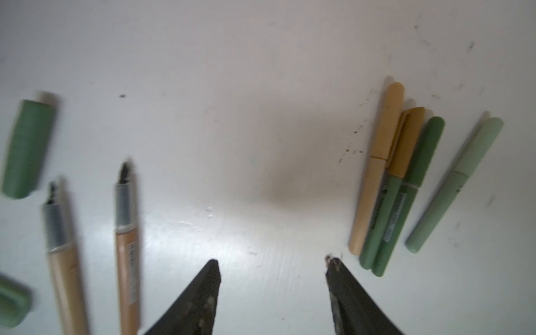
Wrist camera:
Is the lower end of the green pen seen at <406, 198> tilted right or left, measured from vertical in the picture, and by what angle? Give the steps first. Ends: lower <375, 275>; upper <437, 116>
Result: 21° left
